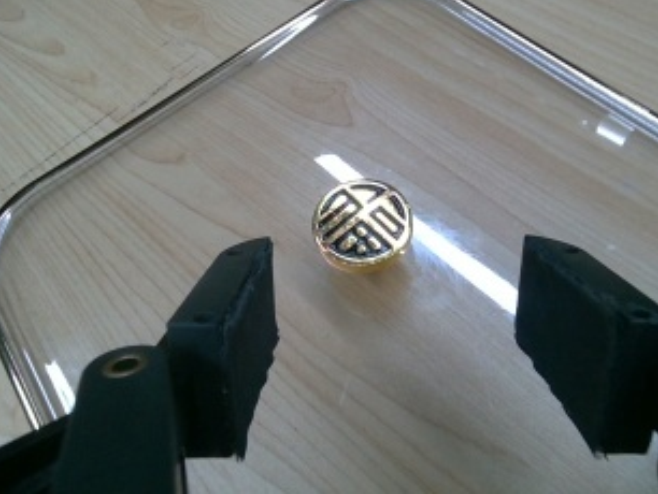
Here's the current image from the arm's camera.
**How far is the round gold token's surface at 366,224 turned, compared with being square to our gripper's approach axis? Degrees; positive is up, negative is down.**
41

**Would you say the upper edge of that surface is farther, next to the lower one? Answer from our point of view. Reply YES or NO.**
YES

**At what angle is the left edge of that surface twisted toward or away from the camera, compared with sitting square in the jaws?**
6° away.

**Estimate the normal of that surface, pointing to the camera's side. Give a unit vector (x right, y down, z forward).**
(-0.15, -0.37, -0.92)

